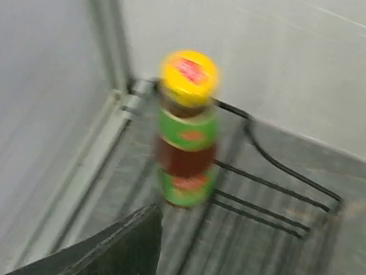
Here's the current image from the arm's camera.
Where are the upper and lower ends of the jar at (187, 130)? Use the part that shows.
(186, 51) and (188, 207)
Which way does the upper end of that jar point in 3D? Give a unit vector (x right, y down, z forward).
[-0.01, -0.59, -0.81]
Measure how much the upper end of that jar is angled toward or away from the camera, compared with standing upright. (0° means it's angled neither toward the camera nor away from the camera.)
away by 9°
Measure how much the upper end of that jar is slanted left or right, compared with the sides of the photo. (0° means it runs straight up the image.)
left by 1°
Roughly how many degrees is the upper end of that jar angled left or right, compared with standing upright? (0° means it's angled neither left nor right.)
left by 1°
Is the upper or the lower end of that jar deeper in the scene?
lower
